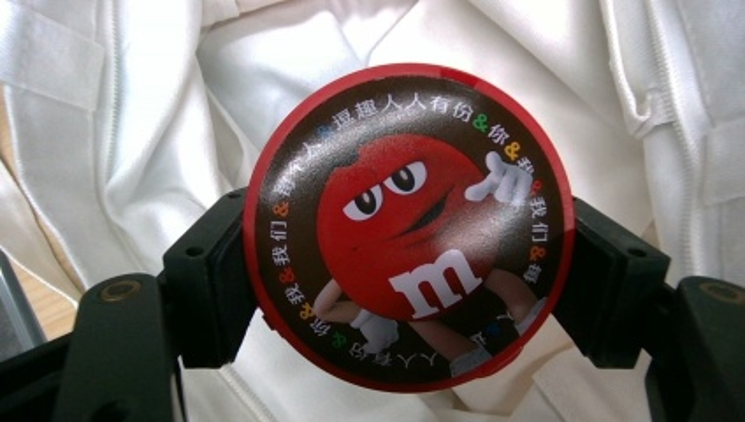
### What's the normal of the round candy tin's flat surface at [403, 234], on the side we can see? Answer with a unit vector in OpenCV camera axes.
x=0.01, y=0.10, z=-1.00

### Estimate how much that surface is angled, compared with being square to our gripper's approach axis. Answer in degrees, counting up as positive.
12

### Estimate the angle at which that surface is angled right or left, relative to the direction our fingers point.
0 degrees

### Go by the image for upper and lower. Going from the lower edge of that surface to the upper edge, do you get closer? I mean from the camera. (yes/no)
Yes

